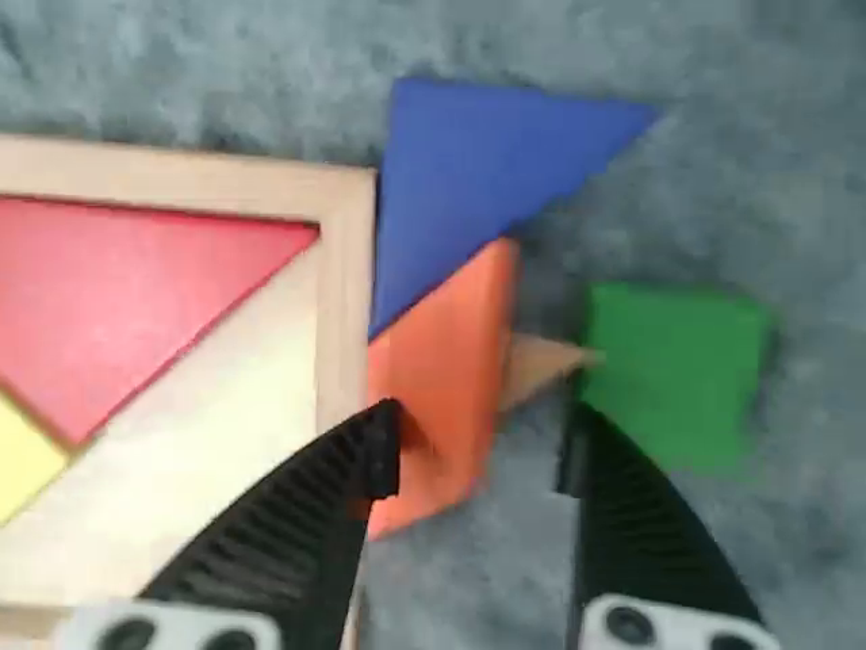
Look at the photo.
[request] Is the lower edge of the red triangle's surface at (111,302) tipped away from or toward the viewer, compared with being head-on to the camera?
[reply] away from the viewer
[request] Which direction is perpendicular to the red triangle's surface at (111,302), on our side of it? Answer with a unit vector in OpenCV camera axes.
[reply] x=-0.01, y=0.31, z=-0.95
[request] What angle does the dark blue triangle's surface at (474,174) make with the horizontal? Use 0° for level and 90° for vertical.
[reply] 2°
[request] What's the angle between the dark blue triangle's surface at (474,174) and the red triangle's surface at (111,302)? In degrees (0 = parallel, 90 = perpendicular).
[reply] 2°
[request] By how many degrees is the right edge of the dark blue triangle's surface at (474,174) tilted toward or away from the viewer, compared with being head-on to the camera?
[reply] 4° away from the viewer
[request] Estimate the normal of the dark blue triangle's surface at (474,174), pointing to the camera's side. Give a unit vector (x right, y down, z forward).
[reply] x=0.01, y=0.28, z=-0.96
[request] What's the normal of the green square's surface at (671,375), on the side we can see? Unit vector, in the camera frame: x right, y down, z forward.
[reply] x=0.03, y=0.29, z=-0.96
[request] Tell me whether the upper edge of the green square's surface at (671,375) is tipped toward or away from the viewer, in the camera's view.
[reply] toward the viewer
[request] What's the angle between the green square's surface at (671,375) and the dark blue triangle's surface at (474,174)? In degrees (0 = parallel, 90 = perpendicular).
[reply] 2°
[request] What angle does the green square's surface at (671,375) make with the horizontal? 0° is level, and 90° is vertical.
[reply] 1°
